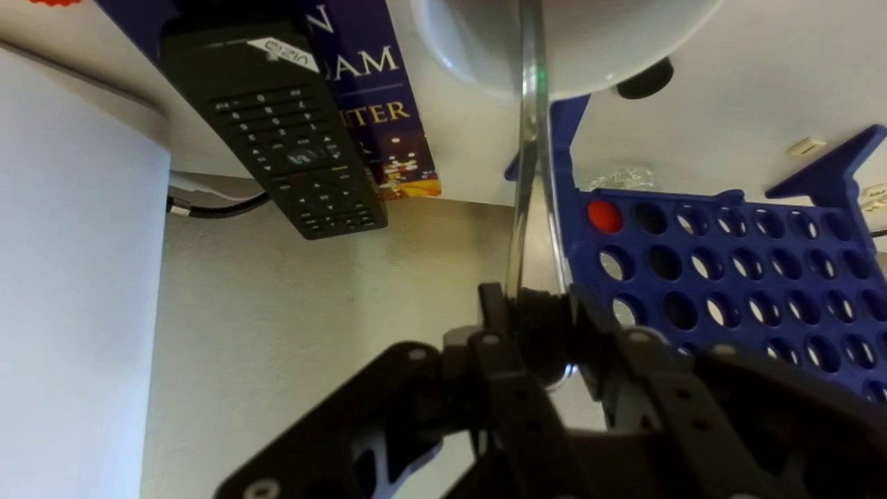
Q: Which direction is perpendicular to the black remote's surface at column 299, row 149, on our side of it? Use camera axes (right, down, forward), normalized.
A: (0.14, 0.90, -0.41)
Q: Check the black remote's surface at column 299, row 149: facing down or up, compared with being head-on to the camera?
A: Down
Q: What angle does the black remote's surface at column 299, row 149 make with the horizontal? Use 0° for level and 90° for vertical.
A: 1°
